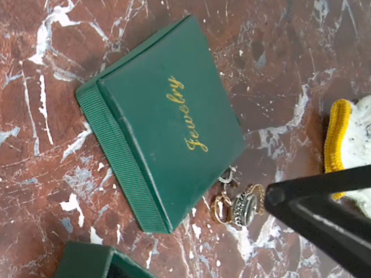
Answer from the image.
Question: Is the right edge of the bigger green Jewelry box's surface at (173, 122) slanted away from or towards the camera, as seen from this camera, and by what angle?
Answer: 52° away

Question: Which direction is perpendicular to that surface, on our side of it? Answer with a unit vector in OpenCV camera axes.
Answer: x=0.80, y=-0.14, z=-0.59

